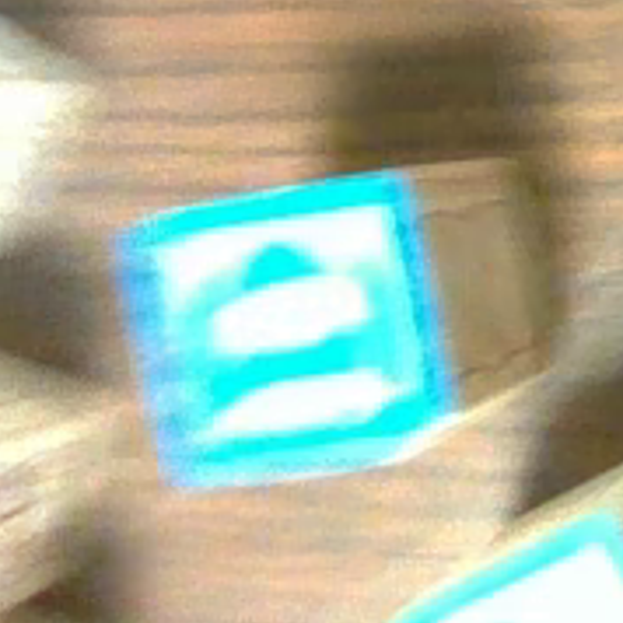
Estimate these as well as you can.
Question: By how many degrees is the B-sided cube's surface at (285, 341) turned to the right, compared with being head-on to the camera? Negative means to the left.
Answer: -35

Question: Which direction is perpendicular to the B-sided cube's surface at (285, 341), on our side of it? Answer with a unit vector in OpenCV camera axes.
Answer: [-0.55, 0.15, -0.82]

